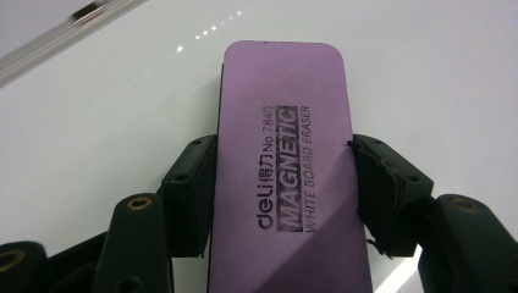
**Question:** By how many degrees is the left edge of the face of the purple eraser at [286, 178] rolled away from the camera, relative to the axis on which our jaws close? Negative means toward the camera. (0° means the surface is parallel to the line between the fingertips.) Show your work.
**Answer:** Normal (right, down, forward): x=0.05, y=-0.36, z=-0.93
Line between the fingertips: x=1.00, y=0.00, z=0.00
Result: -3

